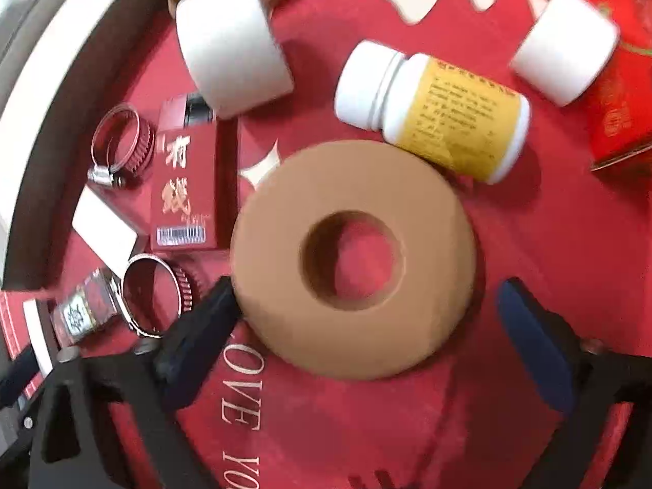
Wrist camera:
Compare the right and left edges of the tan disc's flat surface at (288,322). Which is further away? Left.
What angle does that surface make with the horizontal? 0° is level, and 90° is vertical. 3°.
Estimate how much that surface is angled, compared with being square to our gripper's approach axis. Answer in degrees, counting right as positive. 2
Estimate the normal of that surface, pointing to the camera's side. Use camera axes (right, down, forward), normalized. (-0.11, -0.10, -0.99)
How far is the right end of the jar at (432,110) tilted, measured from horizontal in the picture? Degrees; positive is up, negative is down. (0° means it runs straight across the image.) -22
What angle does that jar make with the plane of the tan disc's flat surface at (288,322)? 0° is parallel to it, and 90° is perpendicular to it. 3°.
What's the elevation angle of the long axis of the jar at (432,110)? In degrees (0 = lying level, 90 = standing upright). 5°.
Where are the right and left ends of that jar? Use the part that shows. (521,150) and (340,76)
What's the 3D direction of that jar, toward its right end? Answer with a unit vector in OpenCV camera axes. (0.88, 0.43, -0.19)
